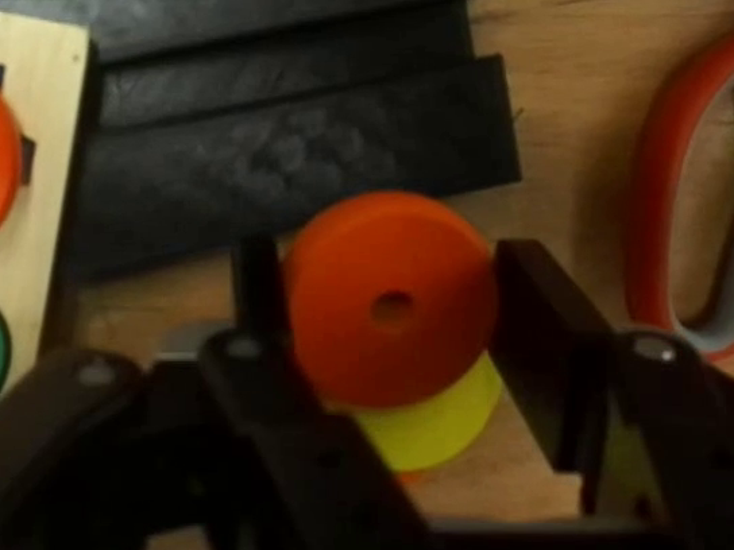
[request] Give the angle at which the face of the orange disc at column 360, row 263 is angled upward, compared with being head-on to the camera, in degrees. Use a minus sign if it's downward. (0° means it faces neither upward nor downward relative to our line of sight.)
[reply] -16
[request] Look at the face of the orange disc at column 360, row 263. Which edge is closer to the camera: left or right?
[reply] left
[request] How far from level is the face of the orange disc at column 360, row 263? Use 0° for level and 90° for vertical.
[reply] 7 degrees
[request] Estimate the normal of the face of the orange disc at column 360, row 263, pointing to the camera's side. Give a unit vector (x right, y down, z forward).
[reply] [0.24, 0.28, -0.93]
